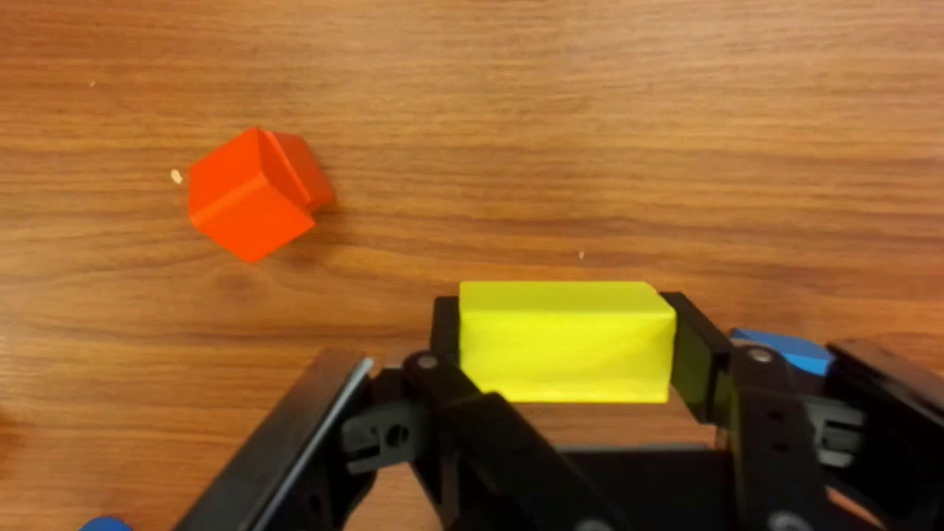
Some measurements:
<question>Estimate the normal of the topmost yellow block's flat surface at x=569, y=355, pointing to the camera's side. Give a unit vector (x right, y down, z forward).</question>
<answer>x=-0.01, y=0.23, z=-0.97</answer>
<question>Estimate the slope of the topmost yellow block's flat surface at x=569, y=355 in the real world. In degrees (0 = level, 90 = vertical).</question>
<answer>5 degrees.</answer>
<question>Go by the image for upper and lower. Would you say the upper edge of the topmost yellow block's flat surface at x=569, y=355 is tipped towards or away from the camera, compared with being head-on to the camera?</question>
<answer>Towards.</answer>
